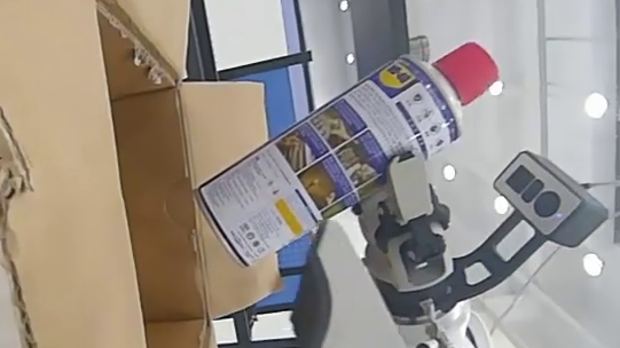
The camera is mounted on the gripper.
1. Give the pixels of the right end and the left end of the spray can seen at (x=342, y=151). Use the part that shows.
(x=487, y=52) and (x=219, y=234)
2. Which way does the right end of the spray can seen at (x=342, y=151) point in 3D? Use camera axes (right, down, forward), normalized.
[0.82, -0.57, 0.08]
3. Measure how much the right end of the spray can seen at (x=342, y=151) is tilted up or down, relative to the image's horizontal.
up by 34°
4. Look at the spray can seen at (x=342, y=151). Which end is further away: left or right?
right
